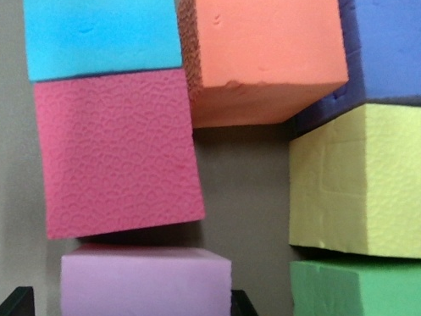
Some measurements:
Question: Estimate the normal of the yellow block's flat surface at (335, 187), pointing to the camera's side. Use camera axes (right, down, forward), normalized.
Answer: (-0.97, -0.07, -0.24)

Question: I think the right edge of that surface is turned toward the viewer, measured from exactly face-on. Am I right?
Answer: Yes.

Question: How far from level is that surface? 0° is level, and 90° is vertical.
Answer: 89 degrees.

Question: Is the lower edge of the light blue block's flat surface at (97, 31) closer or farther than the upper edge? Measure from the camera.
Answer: Closer.

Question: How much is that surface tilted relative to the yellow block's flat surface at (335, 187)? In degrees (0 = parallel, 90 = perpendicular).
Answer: 88 degrees.

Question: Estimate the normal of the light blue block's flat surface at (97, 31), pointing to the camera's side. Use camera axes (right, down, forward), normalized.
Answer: (0.22, -0.18, -0.96)

